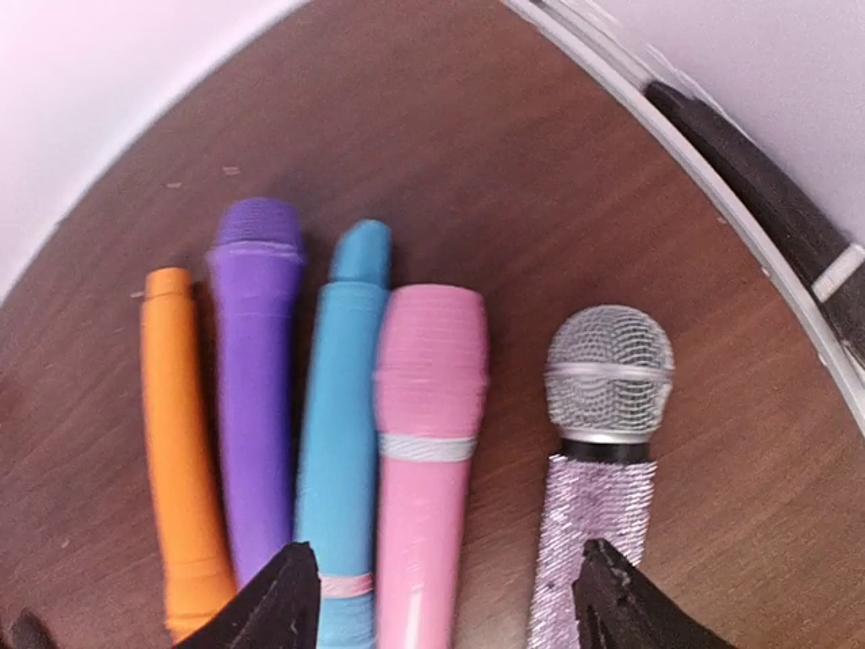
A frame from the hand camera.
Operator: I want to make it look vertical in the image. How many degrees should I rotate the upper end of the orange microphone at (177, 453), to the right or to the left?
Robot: Turn it 6 degrees right
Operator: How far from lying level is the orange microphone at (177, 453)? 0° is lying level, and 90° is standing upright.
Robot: 5 degrees
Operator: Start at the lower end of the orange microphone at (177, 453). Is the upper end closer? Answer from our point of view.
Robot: No
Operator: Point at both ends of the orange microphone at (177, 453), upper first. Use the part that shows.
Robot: (171, 268) and (211, 637)
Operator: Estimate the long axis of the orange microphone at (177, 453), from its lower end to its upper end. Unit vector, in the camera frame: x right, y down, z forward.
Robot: x=-0.23, y=-0.91, z=0.35
